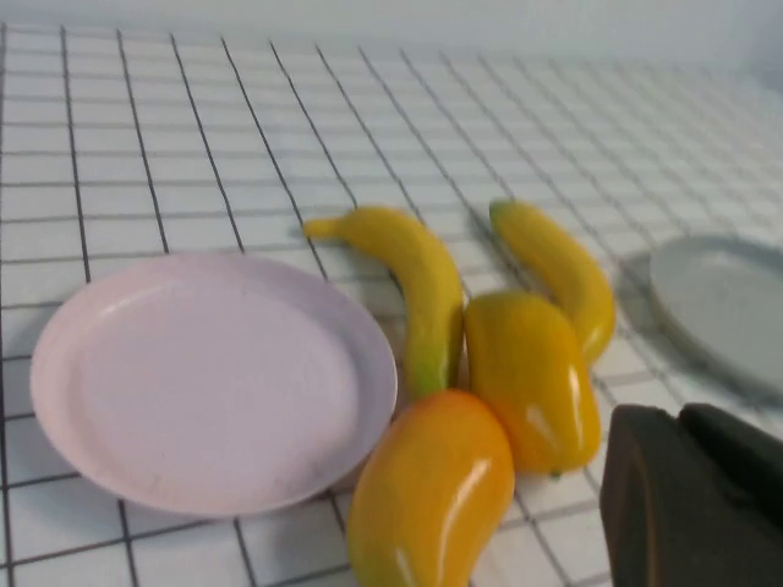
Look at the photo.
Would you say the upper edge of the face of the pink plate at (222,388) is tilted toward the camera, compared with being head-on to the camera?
nope
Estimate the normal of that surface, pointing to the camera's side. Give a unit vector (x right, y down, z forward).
(0.19, -0.73, -0.66)
